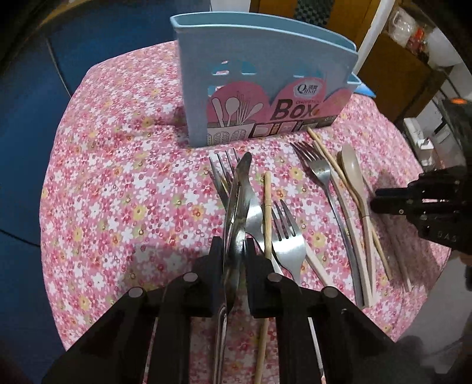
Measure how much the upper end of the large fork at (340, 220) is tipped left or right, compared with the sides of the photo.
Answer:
20° left
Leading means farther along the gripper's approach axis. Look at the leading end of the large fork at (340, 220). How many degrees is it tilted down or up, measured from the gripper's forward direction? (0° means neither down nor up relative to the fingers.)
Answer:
57° up
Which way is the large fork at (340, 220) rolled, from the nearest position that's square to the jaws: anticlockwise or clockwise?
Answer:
anticlockwise
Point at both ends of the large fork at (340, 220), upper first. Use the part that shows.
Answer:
(301, 137) and (363, 308)
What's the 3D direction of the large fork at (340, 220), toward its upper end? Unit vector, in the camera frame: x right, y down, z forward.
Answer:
[-0.30, -0.90, 0.32]
